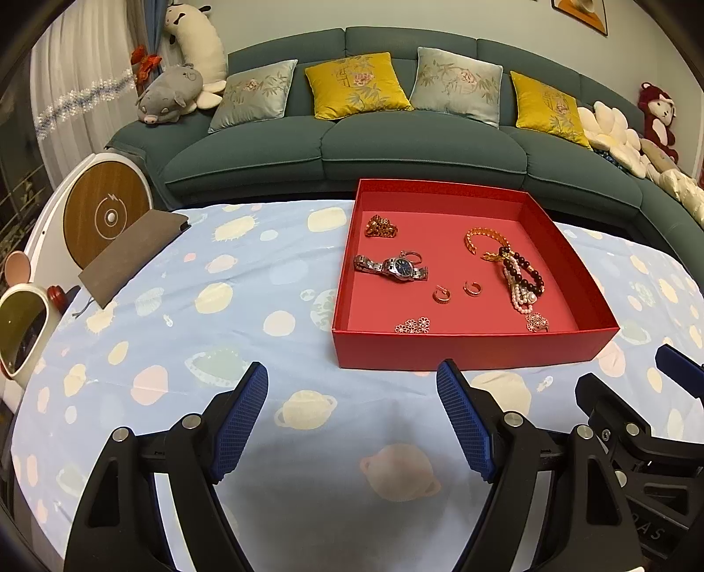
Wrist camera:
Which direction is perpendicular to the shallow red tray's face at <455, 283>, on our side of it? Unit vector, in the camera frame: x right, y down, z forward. (-0.06, -0.71, -0.70)
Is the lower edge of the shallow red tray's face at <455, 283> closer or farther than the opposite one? closer
